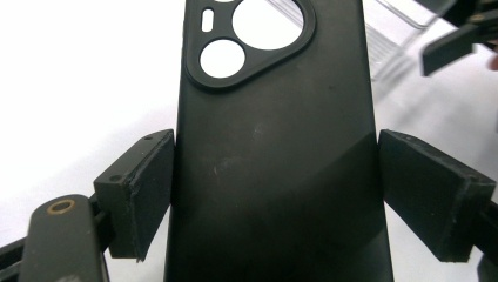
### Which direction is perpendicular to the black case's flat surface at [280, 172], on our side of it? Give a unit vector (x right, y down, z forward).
[-0.01, -0.27, -0.96]

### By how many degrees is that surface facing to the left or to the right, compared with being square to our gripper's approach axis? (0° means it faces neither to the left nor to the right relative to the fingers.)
Left by 1°

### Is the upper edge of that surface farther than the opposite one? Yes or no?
Yes

